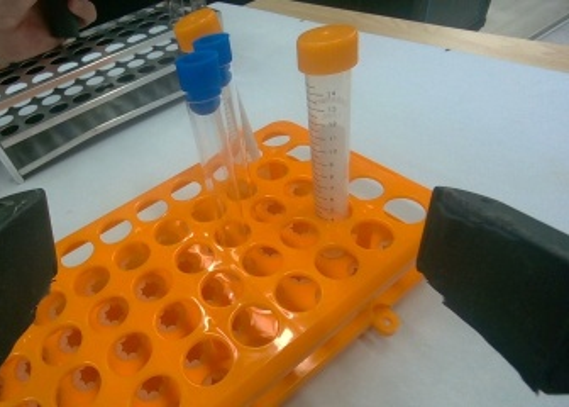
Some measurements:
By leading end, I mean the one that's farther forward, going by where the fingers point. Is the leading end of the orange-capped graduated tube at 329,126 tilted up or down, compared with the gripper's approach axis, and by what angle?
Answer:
Down by 66 deg
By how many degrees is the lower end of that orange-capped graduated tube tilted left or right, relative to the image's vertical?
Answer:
Right by 1 deg
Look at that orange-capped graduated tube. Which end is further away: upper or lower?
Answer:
Lower
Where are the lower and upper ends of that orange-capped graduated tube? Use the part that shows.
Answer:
330,219 and 327,25
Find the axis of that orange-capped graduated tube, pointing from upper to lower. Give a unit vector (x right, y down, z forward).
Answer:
(0.09, 0.74, 0.67)
